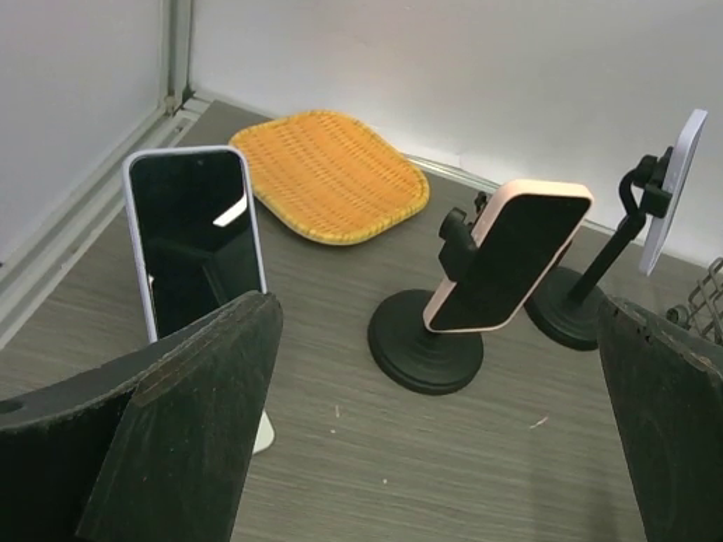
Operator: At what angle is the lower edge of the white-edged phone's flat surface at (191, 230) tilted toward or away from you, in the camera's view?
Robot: away from me by 4°
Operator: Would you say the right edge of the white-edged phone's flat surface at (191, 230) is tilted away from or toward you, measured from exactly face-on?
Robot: away from me
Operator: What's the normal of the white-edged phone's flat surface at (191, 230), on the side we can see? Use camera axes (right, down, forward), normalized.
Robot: (0.48, 0.13, -0.87)
